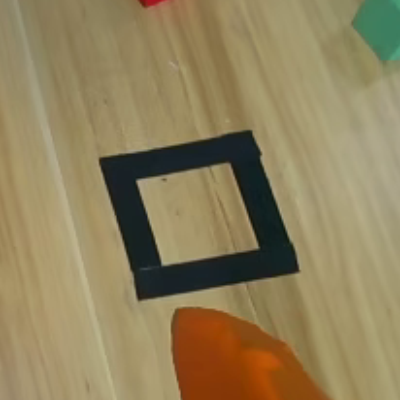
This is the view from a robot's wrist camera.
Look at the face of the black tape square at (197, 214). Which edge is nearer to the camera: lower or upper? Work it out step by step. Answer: Normal (right, down, forward): (0.22, -0.42, -0.88)
Result: the lower edge
